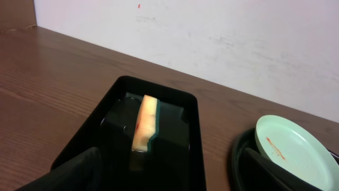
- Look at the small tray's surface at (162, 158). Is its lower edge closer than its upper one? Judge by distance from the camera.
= Yes.
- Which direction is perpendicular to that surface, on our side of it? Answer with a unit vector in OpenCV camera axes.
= x=0.26, y=-0.81, z=-0.52
